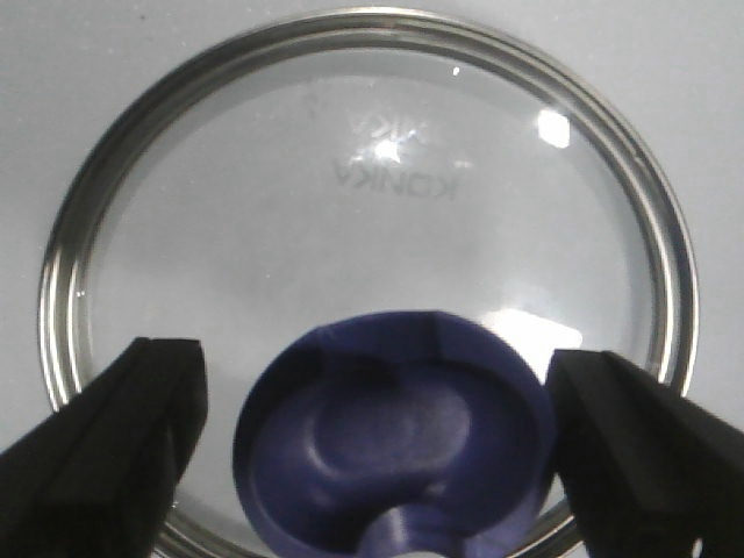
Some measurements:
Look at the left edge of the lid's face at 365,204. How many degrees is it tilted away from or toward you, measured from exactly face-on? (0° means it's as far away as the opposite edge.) 2° toward me
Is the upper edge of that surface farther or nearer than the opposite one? nearer
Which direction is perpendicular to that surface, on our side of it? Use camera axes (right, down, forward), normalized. x=0.05, y=0.28, z=-0.96
